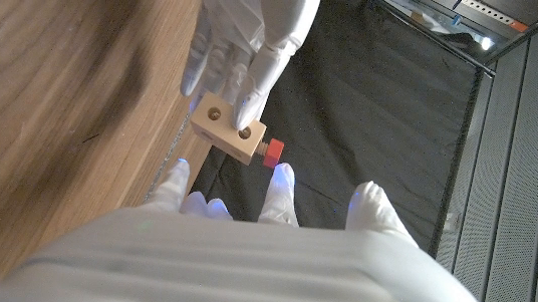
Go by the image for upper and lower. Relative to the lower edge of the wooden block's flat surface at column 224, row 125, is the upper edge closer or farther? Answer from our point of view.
Farther.

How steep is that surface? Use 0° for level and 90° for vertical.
88 degrees.

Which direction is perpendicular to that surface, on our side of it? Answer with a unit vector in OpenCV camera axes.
x=0.18, y=-0.37, z=-0.91

